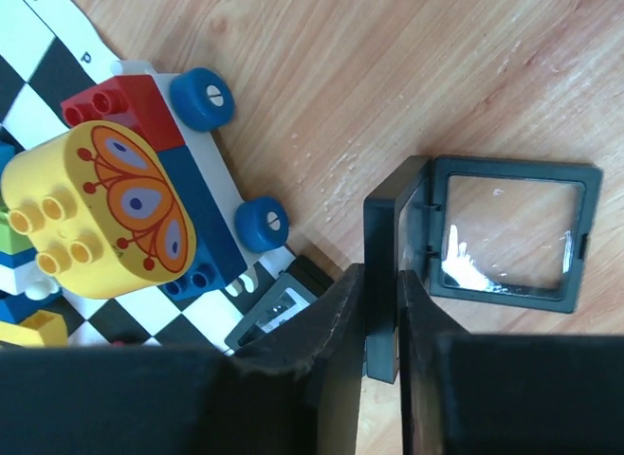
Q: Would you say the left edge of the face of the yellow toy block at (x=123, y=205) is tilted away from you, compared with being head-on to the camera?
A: No
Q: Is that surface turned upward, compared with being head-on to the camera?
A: Yes
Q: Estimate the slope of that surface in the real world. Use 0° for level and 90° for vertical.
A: 89°
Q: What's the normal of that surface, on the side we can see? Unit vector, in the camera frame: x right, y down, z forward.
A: (0.83, -0.24, -0.51)
